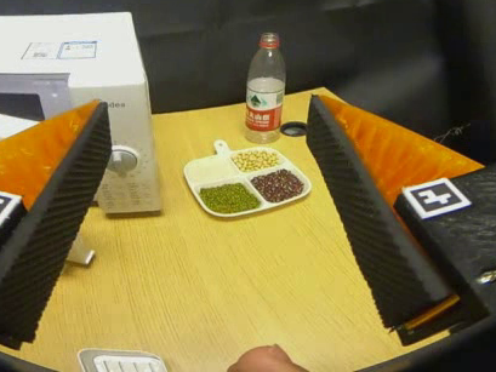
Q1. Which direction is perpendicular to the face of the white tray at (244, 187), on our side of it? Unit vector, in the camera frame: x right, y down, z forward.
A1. x=0.04, y=-0.71, z=-0.71

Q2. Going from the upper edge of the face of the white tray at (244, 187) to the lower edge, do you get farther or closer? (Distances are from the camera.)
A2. closer

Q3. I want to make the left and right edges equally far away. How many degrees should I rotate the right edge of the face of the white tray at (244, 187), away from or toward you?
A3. turn it 3° toward me

